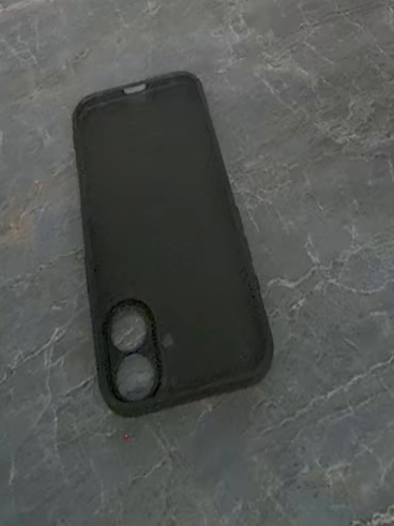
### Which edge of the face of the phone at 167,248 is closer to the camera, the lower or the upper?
lower

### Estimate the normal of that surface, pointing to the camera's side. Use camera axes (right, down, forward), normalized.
[-0.12, -0.43, -0.89]

